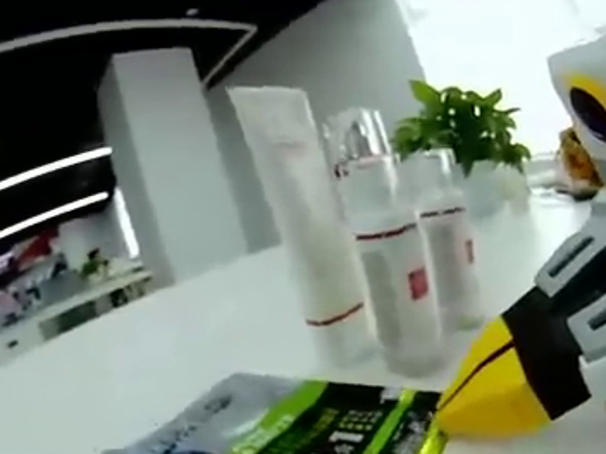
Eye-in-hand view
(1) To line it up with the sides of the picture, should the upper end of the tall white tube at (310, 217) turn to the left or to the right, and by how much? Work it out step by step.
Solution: Ends: upper (265, 77); lower (348, 362)
Result: turn it to the right by 16 degrees
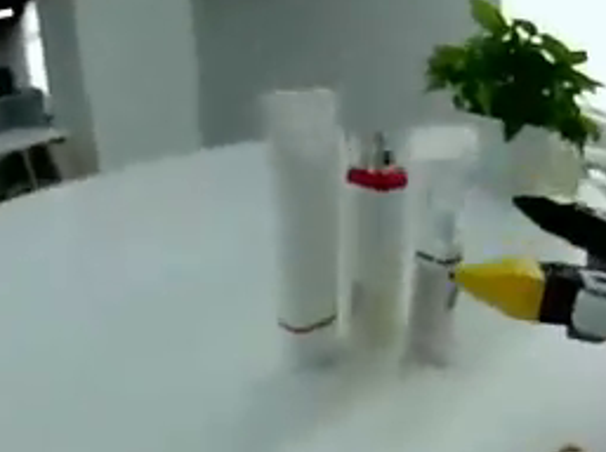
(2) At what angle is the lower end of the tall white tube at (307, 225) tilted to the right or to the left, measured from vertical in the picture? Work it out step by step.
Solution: Ends: lower (306, 361); upper (302, 90)
Result: to the right by 1 degree
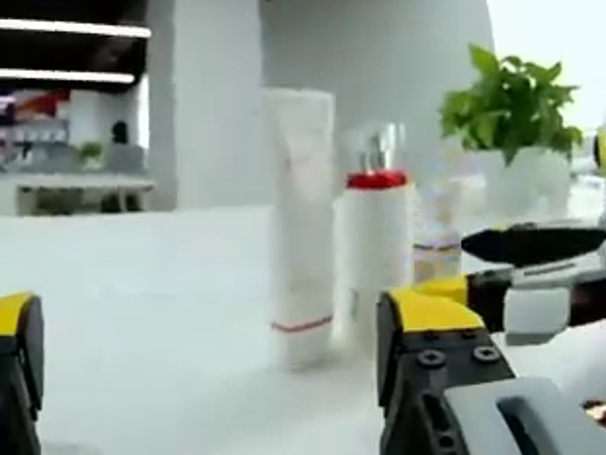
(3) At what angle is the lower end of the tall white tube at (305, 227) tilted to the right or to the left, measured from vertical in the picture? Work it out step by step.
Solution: Ends: lower (304, 366); upper (297, 88)
Result: to the right by 1 degree
